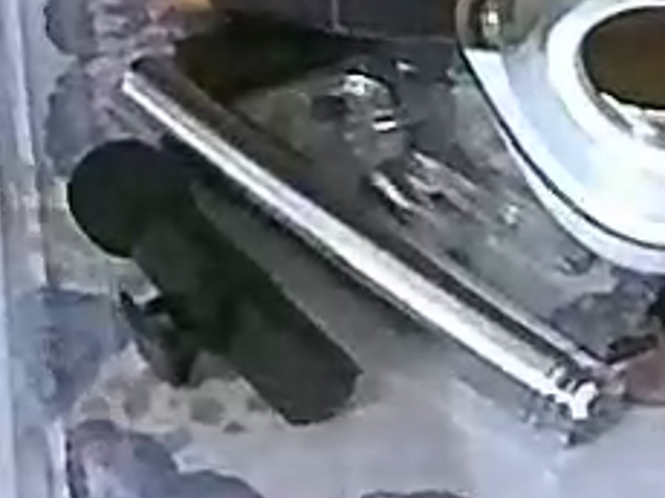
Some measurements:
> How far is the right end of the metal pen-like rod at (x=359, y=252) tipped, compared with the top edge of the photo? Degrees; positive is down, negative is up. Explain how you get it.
Ends: right (x=609, y=414); left (x=119, y=74)
Result: 35
